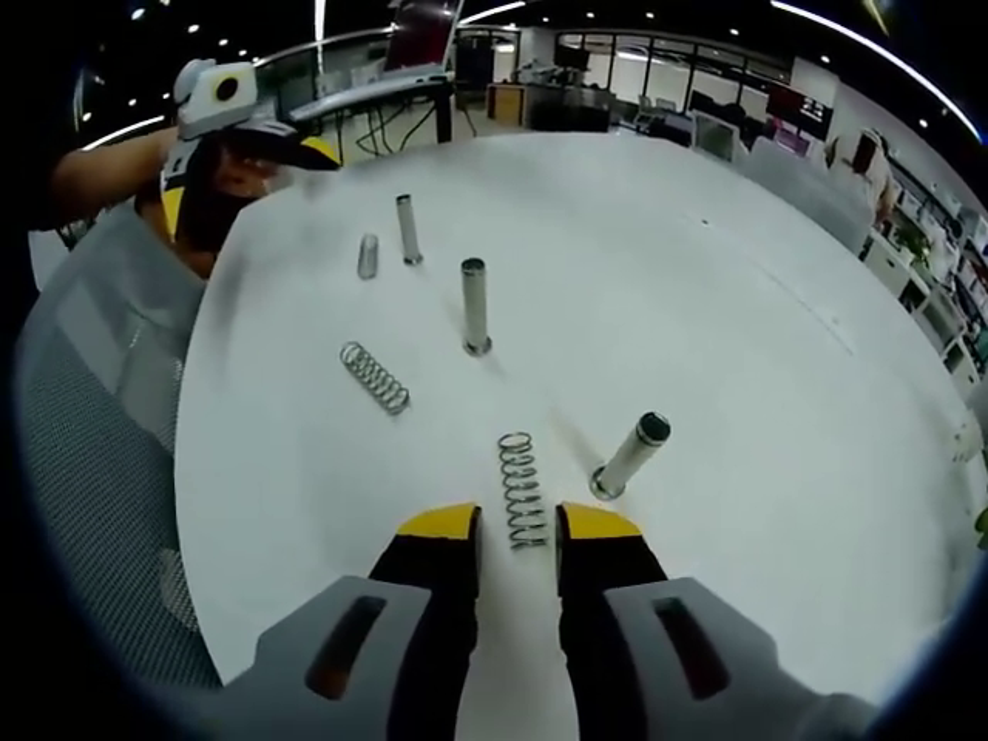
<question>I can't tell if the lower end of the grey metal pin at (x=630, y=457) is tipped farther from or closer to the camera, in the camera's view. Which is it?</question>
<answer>farther</answer>
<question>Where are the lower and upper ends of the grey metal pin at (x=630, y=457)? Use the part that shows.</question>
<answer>(x=594, y=496) and (x=664, y=417)</answer>
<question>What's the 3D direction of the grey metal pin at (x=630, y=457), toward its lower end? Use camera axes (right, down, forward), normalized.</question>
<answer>x=-0.01, y=0.62, z=0.79</answer>
